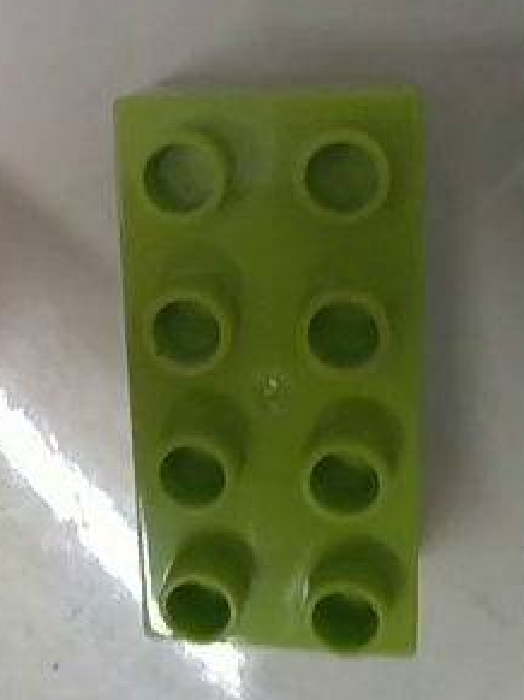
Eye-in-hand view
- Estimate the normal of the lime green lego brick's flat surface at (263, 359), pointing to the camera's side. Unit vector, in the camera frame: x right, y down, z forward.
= [-0.11, 0.37, -0.92]
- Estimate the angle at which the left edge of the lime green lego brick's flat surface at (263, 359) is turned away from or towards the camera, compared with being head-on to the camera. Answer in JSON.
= {"direction": "away", "degrees": 7}
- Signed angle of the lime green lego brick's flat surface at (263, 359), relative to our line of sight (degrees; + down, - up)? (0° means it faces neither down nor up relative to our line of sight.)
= 22
